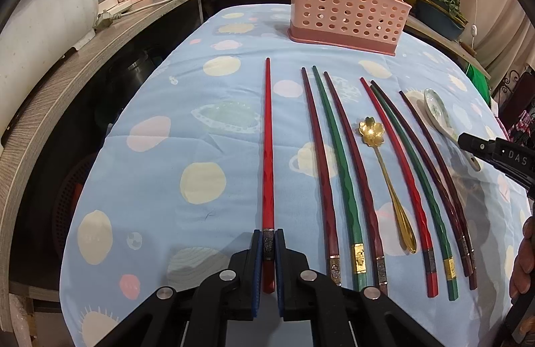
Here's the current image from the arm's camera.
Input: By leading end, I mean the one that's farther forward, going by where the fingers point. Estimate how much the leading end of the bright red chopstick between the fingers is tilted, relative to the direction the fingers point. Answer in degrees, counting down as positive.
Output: -47
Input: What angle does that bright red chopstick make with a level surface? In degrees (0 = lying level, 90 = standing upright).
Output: 1 degree
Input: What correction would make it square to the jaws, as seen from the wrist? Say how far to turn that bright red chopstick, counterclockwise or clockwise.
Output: 0 degrees
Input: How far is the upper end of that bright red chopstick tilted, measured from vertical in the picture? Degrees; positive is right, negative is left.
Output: 0
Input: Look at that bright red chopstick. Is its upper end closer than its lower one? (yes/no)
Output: no
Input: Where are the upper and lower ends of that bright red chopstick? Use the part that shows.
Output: (x=268, y=58) and (x=268, y=293)
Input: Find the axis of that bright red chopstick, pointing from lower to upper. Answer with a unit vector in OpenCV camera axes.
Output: [0.00, -0.87, 0.50]
